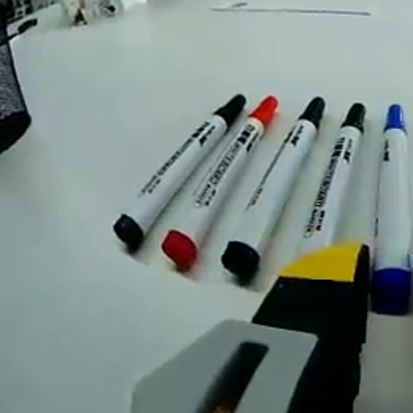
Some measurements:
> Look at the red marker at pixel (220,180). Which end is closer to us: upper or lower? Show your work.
Ends: lower (173,265); upper (274,96)
Axis, upper to lower (right, down, forward): [-0.44, 0.71, -0.56]
Result: lower
